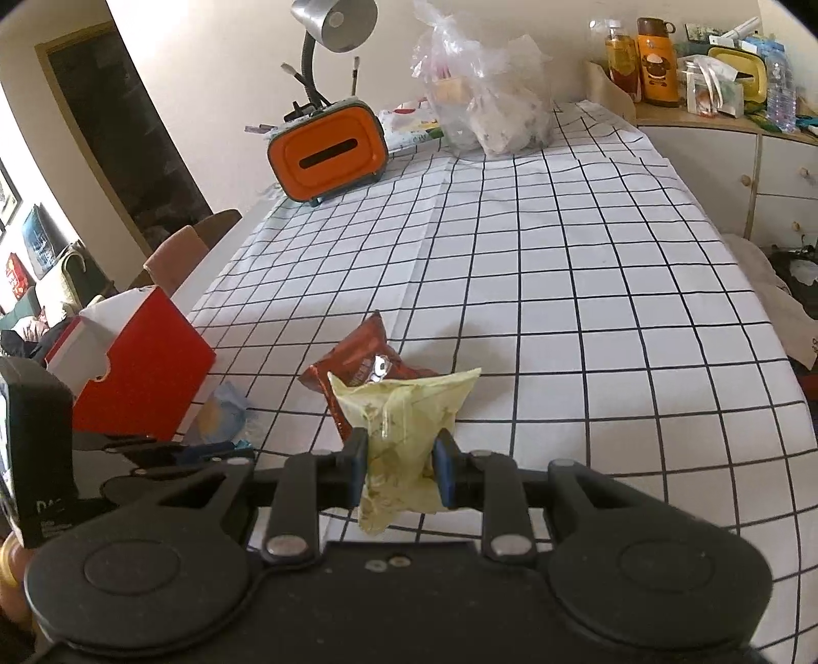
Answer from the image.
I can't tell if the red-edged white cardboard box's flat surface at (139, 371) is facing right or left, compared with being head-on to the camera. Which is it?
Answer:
Right.
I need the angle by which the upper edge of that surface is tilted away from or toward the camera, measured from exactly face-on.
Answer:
Away from the camera by 1 degree.
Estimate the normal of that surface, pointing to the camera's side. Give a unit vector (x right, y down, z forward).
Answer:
[0.92, -0.07, -0.37]
